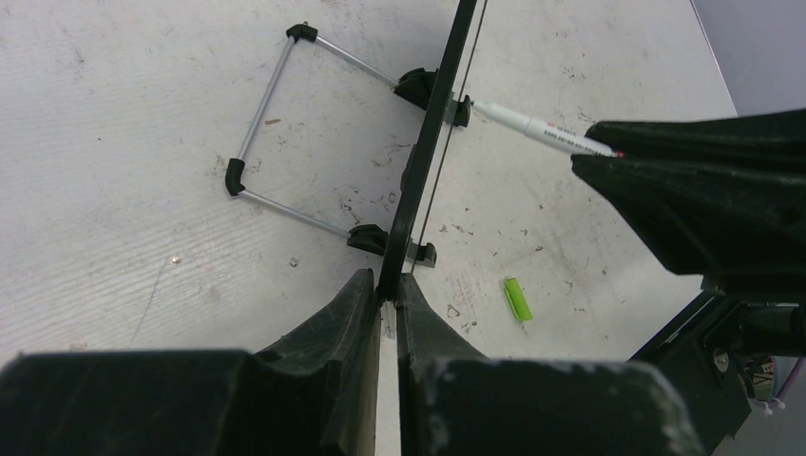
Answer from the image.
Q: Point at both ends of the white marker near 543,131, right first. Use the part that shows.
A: 620,160 and 472,104
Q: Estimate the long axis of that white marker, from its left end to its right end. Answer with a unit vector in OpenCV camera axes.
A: x=0.90, y=0.40, z=-0.18
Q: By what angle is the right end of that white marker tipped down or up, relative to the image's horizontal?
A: down by 21°
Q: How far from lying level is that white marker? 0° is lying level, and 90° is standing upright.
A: 29°
